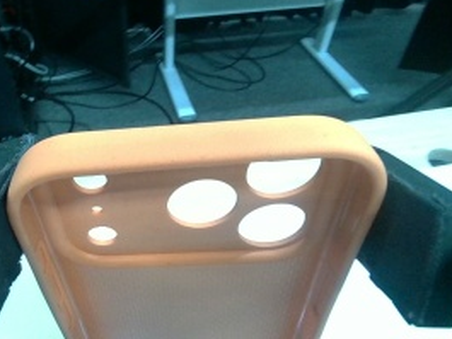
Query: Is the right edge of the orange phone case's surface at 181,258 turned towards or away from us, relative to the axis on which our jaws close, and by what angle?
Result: 0 degrees
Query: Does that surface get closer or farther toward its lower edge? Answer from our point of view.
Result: Farther
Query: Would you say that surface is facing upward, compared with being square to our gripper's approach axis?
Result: No
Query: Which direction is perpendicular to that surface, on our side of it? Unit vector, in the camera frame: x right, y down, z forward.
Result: [0.16, 0.61, -0.78]
